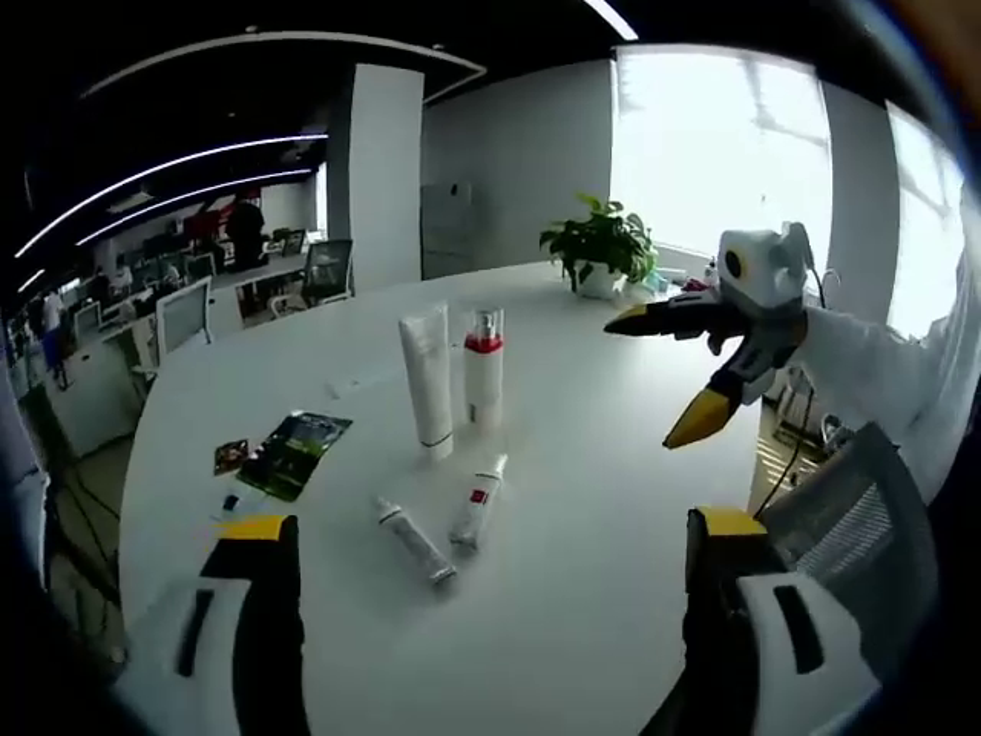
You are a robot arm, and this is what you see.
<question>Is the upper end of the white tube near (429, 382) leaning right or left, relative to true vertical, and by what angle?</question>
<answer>1 degree left</answer>
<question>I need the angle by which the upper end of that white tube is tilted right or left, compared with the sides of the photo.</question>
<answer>7 degrees left</answer>
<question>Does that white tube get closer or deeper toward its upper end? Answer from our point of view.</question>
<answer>Closer</answer>
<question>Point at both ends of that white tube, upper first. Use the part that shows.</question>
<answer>(421, 304) and (439, 459)</answer>
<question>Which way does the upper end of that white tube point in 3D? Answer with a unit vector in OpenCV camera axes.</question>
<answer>x=-0.01, y=-0.89, z=-0.45</answer>
